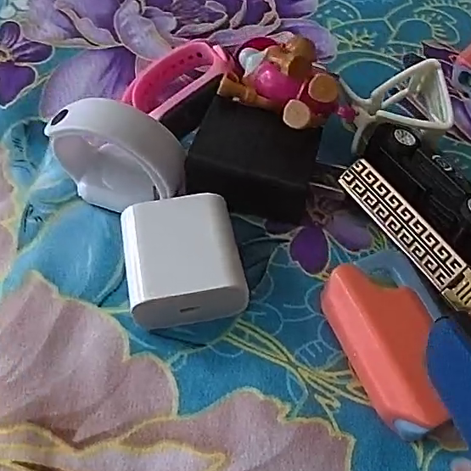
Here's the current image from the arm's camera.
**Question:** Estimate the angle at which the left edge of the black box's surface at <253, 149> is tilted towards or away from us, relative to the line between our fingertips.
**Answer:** 0°

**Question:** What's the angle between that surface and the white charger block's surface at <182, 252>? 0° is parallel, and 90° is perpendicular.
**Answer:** 4°

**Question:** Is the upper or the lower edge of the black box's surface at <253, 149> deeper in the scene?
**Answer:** The upper edge

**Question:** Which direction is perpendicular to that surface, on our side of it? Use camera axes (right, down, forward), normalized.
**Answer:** x=0.06, y=-0.45, z=-0.89

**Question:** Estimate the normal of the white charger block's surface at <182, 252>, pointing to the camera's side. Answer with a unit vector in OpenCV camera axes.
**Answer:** x=0.02, y=-0.51, z=-0.86

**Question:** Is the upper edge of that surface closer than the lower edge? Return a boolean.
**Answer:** False

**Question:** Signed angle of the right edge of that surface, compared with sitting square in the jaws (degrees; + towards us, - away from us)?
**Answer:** 3

